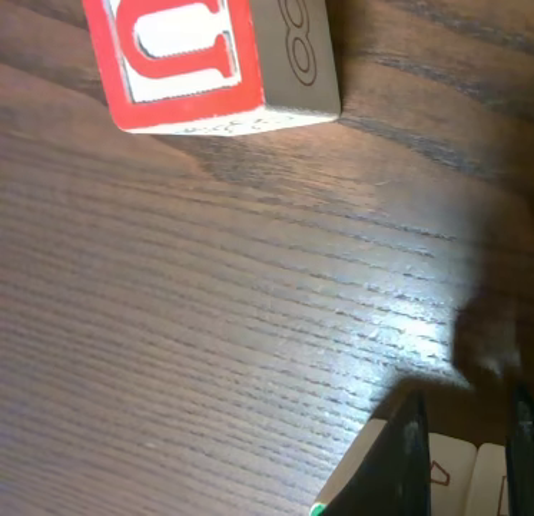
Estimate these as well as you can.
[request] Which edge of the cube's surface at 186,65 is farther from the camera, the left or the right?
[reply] The left edge
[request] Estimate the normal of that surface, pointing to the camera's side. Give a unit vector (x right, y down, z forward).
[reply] (-0.54, 0.21, -0.81)
